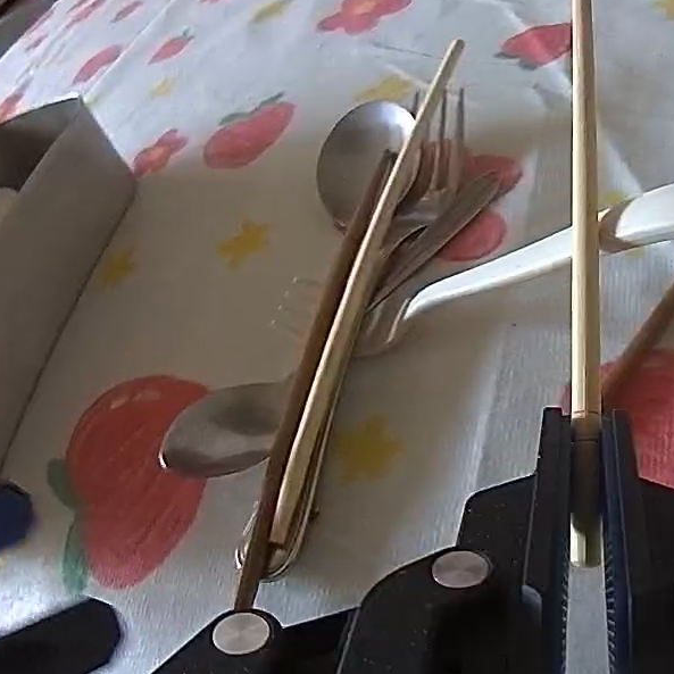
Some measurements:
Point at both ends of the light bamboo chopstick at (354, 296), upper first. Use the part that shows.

(457, 39) and (273, 559)

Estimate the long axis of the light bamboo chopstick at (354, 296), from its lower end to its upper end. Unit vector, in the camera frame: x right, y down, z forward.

x=0.31, y=-0.87, z=0.38

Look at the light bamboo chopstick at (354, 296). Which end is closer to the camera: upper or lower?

lower

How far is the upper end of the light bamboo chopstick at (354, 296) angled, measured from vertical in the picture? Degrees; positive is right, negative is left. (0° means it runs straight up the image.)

19

